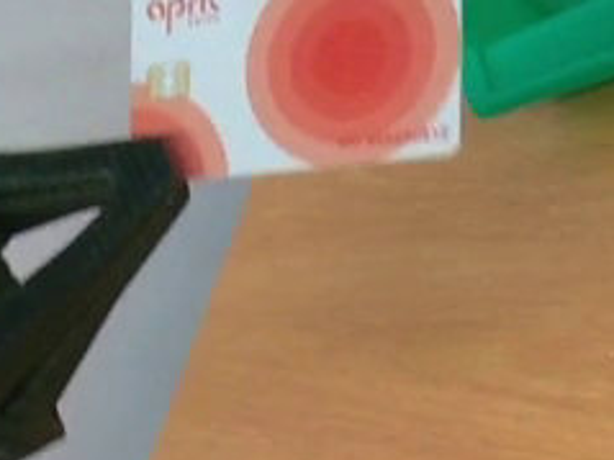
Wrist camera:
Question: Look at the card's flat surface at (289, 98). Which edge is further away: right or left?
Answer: Left

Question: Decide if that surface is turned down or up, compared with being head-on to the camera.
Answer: Up

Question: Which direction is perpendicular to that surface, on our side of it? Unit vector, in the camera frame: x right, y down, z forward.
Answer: x=-0.26, y=-0.32, z=-0.91

